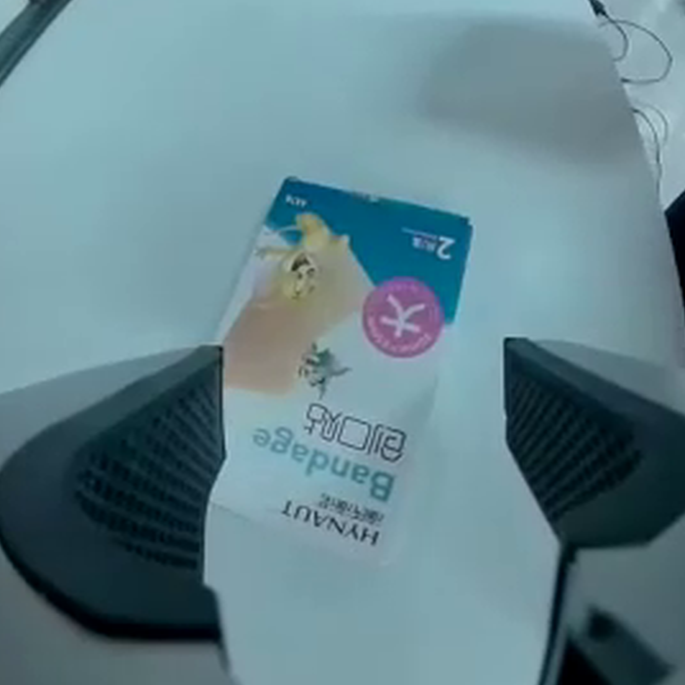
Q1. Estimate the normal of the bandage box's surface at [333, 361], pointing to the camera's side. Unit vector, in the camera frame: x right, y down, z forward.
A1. x=-0.07, y=-0.10, z=-0.99

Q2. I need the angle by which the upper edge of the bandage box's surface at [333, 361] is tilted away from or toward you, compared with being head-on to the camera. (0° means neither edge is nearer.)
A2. Away from me by 3 degrees

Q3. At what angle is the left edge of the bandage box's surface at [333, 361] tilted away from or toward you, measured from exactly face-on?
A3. Away from me by 5 degrees

